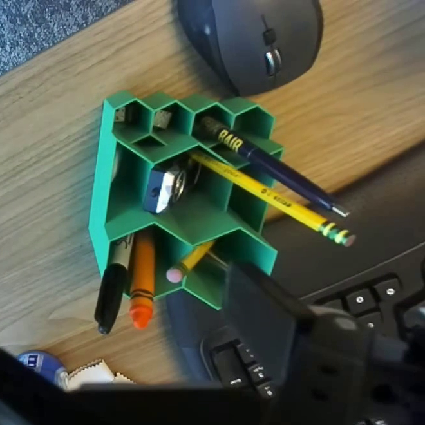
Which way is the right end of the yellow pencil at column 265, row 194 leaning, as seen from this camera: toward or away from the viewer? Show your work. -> Ends: right column 352, row 243; left column 189, row 150
Axis, left to right (right, down, forward): (0.65, 0.48, -0.59)
Result: Toward the viewer
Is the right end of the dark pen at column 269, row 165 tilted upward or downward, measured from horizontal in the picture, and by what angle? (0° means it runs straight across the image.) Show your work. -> Ends: right column 347, row 215; left column 200, row 119
Result: Downward by 33 degrees
